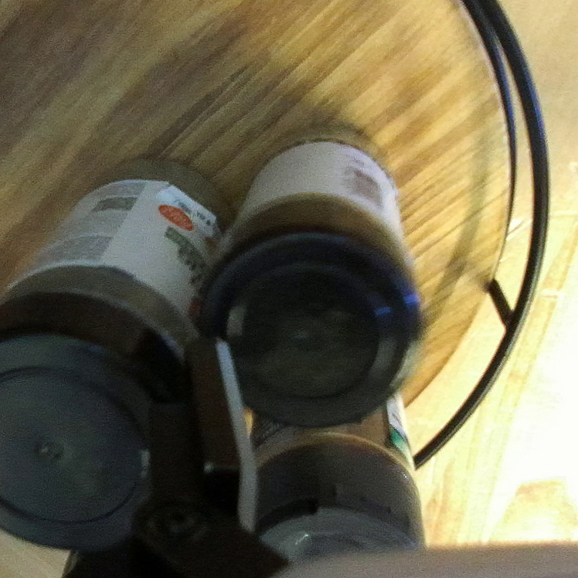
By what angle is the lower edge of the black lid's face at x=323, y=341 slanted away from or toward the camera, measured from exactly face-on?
away by 22 deg

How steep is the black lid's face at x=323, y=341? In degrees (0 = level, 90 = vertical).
6 deg

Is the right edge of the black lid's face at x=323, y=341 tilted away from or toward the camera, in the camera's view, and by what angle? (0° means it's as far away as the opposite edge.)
away by 2 deg

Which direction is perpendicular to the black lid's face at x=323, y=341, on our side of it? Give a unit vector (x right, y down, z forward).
(0.00, 0.31, -0.95)

